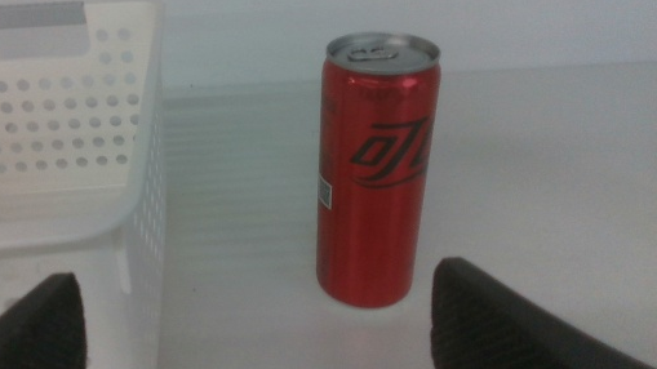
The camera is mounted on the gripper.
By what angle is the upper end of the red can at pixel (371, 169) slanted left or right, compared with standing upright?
0 degrees
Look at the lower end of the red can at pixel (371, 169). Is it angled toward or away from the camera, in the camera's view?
Away
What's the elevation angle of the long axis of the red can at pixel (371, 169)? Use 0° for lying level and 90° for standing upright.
85 degrees
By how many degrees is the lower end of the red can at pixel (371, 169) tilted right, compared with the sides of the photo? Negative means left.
-3
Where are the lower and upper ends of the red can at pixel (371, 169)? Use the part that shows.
(364, 307) and (377, 33)
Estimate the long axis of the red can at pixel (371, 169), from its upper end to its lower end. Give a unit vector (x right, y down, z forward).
[0.00, 0.81, 0.58]
